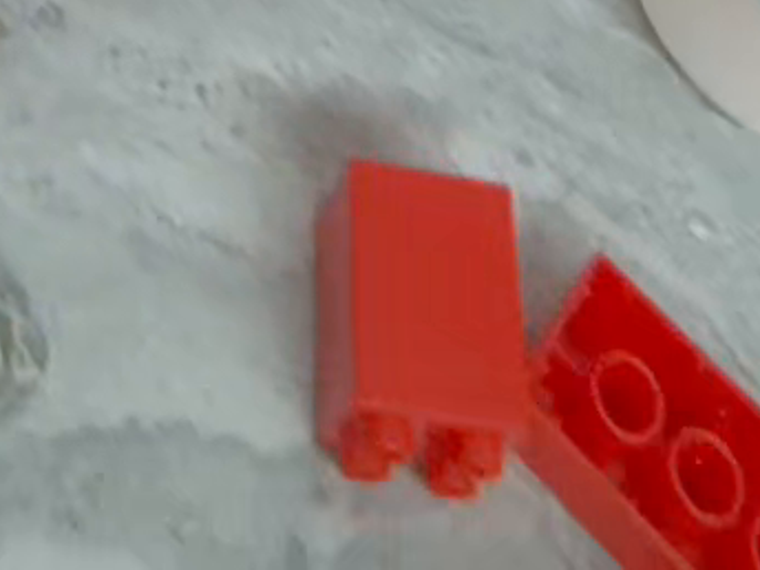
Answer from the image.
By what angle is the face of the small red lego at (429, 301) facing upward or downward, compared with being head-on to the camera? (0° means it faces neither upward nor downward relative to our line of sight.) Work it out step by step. Normal (right, down, forward): (0.26, -0.22, -0.94)
Result: 13 degrees up
